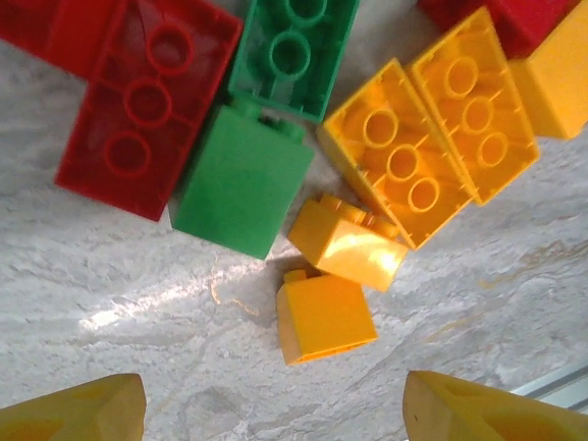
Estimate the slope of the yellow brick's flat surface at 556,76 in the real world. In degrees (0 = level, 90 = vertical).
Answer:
1°.
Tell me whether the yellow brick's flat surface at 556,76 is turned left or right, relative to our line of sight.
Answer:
Right.
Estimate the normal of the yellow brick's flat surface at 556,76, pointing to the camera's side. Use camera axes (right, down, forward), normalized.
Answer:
(0.31, 0.28, -0.91)
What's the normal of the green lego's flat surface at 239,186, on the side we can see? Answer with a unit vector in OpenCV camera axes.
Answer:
(0.32, 0.27, -0.91)
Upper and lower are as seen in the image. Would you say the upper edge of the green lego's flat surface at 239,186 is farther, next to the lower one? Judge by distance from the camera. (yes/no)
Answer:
No.
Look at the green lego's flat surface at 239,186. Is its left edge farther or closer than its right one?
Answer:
Closer.
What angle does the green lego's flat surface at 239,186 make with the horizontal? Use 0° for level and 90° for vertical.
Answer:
0°.
